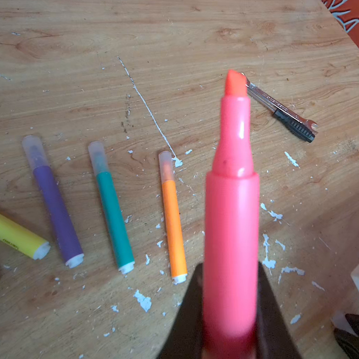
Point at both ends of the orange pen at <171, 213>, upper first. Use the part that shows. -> <164, 151> and <180, 282>
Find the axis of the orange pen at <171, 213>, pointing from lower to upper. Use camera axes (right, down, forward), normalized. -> (-0.16, -0.94, 0.31)
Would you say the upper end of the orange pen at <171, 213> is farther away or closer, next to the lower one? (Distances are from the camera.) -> Farther away
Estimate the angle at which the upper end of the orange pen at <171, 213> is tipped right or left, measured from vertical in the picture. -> 7° left
